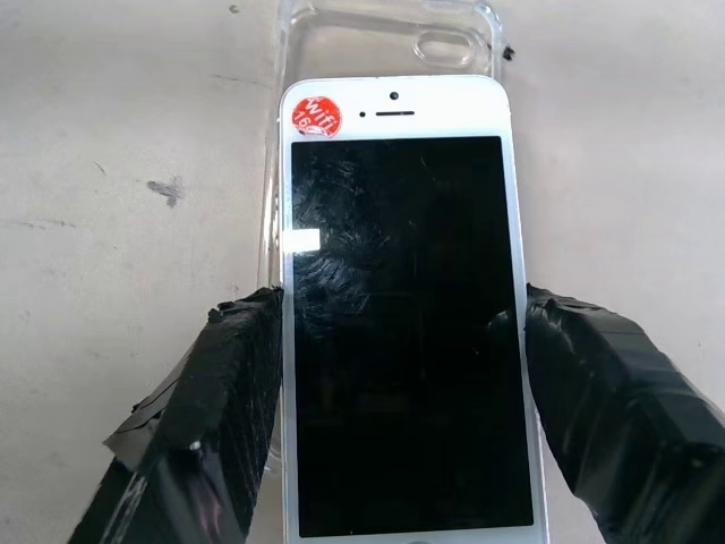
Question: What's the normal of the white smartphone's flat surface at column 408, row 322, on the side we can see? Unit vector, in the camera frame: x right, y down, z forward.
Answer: x=0.02, y=-0.16, z=-0.99

